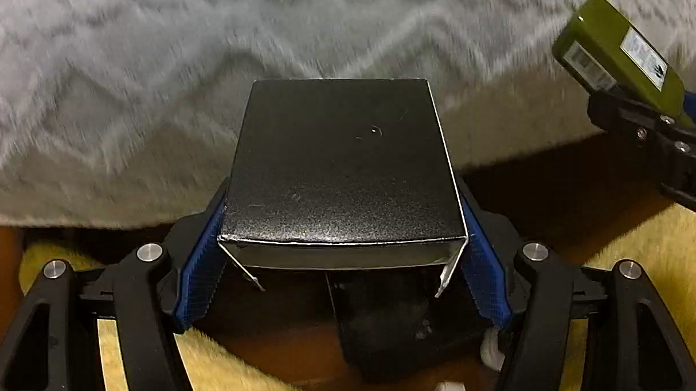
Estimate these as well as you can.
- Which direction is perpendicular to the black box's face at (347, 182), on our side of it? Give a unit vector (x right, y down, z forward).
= (-0.04, -0.49, -0.87)
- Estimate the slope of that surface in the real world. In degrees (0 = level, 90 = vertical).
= 11°
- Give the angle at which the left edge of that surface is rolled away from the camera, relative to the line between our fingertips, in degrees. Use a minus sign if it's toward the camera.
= 4
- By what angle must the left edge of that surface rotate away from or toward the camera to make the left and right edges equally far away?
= turn it toward the camera by 3°
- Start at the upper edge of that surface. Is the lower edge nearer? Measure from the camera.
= yes
